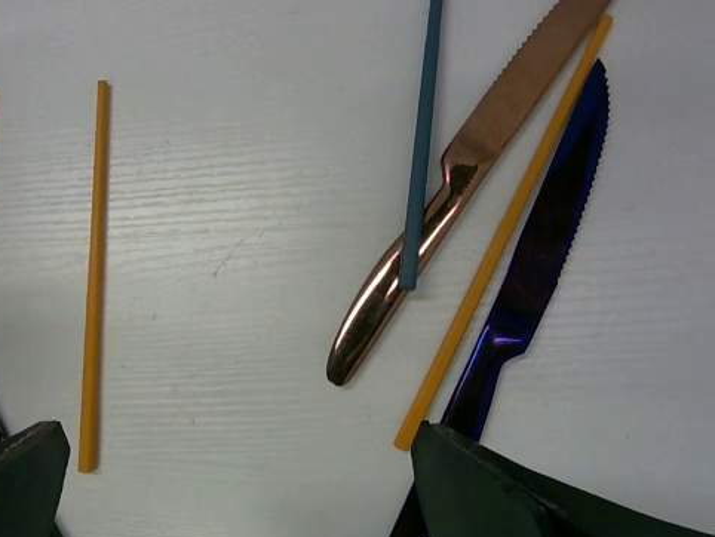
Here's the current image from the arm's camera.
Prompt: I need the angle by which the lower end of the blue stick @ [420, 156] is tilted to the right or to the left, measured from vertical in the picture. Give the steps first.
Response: Ends: lower [406, 291]; upper [437, 0]
Result: 6° left

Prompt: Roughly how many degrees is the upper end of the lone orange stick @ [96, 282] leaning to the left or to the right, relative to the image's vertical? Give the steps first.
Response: Ends: upper [104, 80]; lower [88, 472]
Result: 2° right

